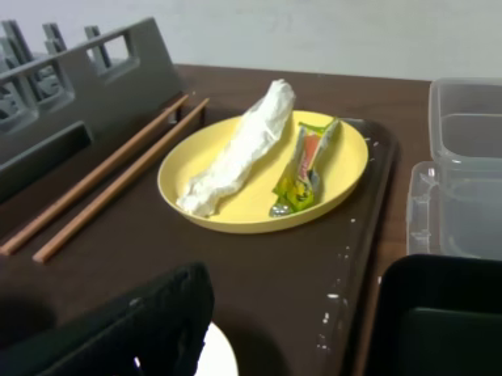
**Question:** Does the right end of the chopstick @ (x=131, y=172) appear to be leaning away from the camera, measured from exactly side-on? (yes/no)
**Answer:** Yes.

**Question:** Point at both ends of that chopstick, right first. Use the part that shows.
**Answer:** (x=208, y=99) and (x=36, y=261)

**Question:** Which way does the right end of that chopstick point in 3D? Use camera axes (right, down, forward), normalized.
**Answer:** (0.38, -0.63, 0.68)

